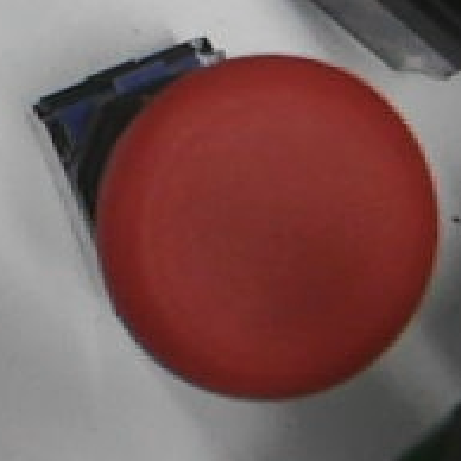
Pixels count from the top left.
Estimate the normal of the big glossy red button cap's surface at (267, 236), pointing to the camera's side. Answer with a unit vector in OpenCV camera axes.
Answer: [0.24, 0.12, -0.96]
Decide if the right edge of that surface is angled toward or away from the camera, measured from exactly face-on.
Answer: away from the camera
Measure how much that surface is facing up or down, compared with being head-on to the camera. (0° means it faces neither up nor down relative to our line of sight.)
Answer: 7 deg down
